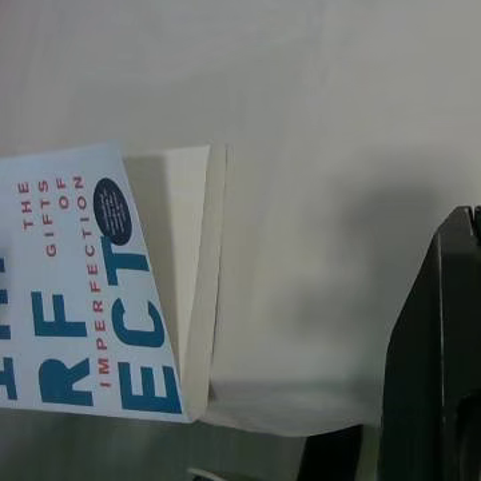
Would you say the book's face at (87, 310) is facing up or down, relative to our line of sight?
down
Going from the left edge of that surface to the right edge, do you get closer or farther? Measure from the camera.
closer
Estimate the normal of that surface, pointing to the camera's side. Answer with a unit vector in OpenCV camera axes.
(-0.63, 0.20, -0.75)
